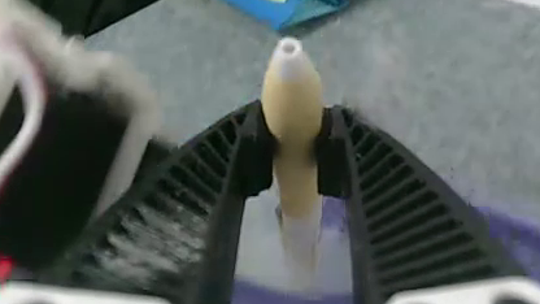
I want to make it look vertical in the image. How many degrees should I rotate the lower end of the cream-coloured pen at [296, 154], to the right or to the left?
turn it left by 4°
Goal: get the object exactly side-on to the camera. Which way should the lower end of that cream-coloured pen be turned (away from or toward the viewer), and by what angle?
turn it toward the viewer by 49°
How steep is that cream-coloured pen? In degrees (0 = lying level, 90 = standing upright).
81°
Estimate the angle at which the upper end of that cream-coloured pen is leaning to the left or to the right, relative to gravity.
right by 9°
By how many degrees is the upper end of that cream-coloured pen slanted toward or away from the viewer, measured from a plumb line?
toward by 4°
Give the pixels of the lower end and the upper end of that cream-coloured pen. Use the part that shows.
[305, 284] and [288, 37]
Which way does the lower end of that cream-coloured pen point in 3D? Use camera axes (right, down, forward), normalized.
x=0.08, y=0.68, z=0.72
